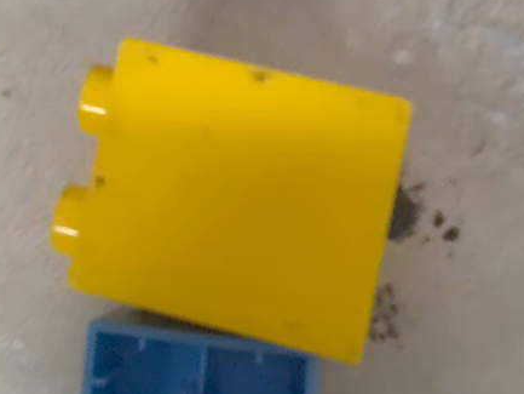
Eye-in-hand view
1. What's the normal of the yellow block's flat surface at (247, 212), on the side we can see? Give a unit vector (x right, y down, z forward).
x=-0.03, y=0.00, z=-1.00
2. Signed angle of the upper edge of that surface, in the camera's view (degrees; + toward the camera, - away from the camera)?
1
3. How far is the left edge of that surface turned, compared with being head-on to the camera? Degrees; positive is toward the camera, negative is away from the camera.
-3
